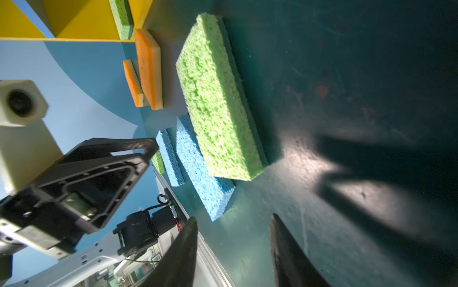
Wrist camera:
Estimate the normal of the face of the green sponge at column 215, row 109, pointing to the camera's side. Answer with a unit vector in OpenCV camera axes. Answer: (-0.78, 0.31, -0.54)
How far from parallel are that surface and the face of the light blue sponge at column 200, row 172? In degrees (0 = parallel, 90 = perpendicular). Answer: 2°
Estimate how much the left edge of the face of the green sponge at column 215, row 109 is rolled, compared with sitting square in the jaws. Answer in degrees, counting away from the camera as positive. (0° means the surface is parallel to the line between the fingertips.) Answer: 52
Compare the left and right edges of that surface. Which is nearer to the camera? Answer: Right
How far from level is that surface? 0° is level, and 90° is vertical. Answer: 1°
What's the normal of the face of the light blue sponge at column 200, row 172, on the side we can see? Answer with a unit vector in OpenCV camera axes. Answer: (-0.79, 0.28, -0.54)
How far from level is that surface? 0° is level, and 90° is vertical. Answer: 1°
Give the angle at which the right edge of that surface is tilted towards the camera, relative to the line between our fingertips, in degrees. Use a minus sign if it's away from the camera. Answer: 53
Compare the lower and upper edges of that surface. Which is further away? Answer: Lower
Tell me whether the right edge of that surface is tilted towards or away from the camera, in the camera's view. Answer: Towards
